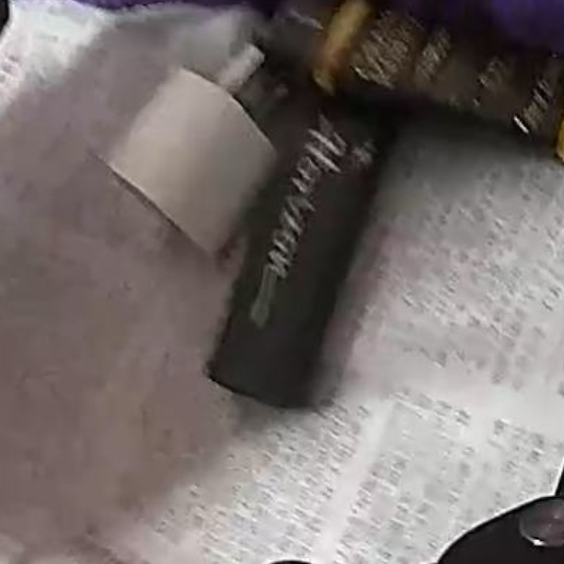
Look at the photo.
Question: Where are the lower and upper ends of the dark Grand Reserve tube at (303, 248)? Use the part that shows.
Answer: (261, 403) and (354, 95)

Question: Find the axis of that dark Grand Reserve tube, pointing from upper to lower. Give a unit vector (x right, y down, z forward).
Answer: x=-0.30, y=0.92, z=-0.25

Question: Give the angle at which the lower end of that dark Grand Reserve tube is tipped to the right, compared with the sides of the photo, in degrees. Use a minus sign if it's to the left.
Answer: -17

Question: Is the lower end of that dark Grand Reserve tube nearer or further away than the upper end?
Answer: nearer

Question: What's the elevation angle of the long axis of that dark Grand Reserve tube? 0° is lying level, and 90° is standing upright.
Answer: 3 degrees

